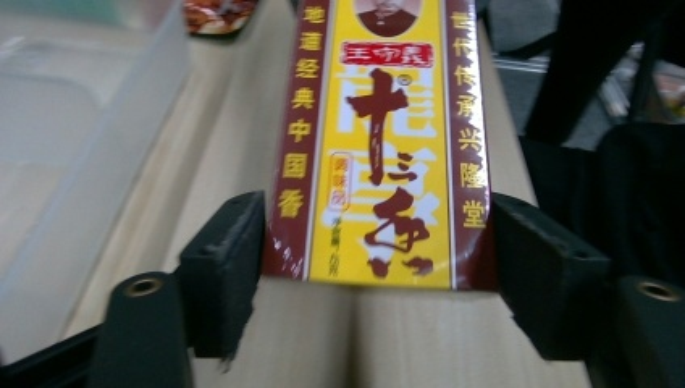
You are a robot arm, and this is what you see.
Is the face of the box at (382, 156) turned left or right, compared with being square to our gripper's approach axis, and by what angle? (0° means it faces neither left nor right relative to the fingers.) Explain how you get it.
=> Normal (right, down, forward): [-0.01, -0.31, -0.95]
Fingers: [0.00, -0.30, 0.95]
Result: 0 degrees
